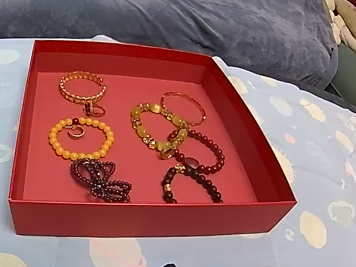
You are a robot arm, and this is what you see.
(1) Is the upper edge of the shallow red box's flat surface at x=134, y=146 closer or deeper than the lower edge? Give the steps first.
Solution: Normal (right, down, forward): (0.30, -0.73, -0.61)
Result: Deeper
